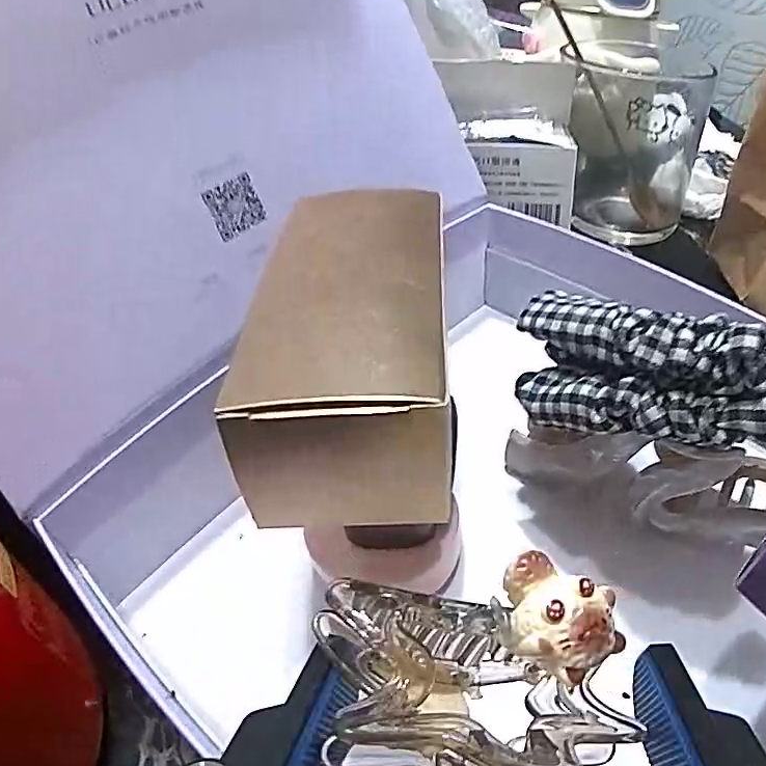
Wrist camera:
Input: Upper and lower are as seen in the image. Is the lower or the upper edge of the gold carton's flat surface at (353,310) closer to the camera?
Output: lower
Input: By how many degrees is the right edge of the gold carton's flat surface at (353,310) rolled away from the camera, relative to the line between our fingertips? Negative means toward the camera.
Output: 1
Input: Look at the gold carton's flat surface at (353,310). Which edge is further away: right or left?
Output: left
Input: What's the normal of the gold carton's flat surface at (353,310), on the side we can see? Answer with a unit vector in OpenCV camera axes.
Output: x=-0.08, y=-0.77, z=-0.64
